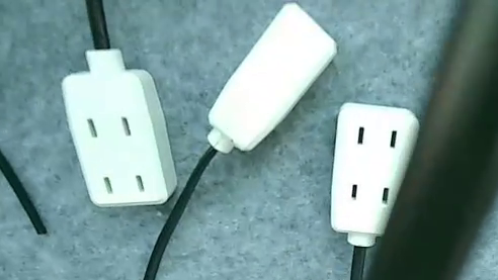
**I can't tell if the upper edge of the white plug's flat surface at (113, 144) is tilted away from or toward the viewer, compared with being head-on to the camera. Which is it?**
Toward

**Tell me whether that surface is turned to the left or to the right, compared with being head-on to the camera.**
Left

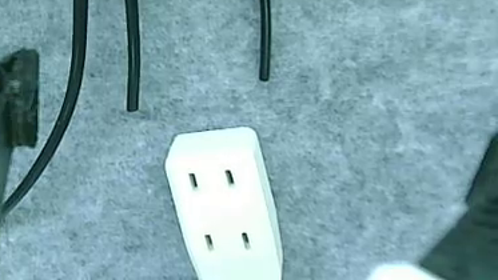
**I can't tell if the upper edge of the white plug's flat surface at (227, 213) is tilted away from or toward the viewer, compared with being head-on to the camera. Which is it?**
Toward

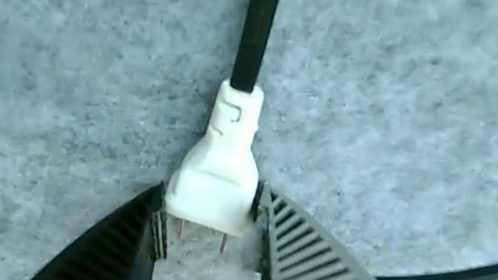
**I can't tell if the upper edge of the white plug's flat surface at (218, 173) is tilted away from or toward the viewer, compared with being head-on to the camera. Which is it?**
Toward

